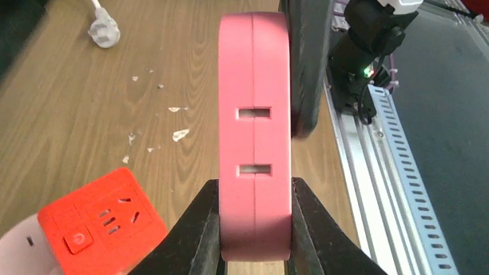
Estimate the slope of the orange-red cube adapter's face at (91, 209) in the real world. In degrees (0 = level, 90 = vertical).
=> 2°
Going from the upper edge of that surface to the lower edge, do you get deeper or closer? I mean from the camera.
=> Closer
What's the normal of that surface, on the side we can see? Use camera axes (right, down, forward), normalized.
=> [0.34, -0.50, -0.80]
